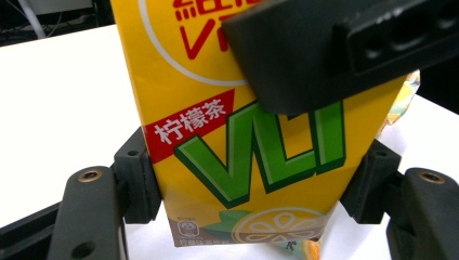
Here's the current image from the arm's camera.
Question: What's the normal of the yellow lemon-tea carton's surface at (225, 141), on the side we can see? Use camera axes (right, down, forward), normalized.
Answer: (0.04, 0.59, -0.80)

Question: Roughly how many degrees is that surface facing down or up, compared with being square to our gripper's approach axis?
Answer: Down by 19°

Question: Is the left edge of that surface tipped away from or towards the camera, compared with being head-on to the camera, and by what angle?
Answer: Towards by 2°

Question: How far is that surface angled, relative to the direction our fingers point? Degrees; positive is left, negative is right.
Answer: -3

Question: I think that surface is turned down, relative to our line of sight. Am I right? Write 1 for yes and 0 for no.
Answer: 1

